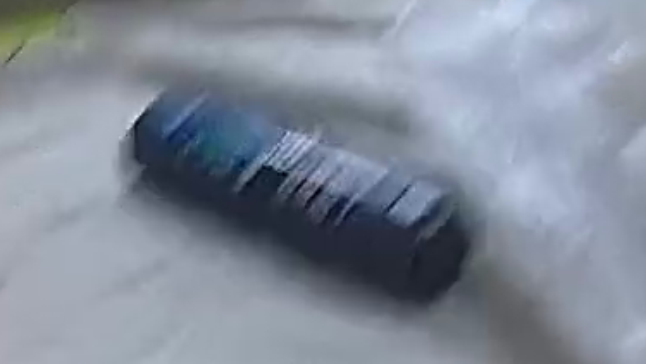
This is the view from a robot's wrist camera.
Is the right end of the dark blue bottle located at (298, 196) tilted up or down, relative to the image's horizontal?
Down.
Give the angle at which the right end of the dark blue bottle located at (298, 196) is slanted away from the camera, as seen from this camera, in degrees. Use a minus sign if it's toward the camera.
-35
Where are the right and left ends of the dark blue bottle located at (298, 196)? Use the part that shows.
(464, 269) and (129, 127)
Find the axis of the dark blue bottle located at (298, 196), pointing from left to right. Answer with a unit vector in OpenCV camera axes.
x=0.77, y=0.32, z=-0.55
